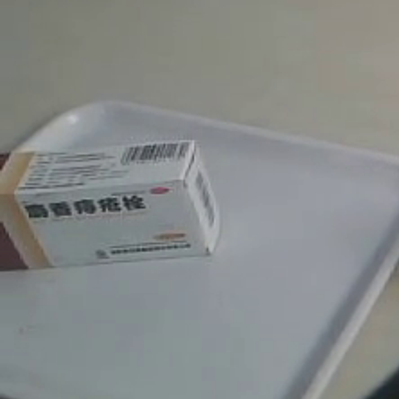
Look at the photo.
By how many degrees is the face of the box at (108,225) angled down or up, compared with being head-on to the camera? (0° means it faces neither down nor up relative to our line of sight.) down by 49°
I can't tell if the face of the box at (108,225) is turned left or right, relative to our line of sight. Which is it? left
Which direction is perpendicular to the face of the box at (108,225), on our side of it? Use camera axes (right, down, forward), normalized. (-0.17, 0.72, -0.67)
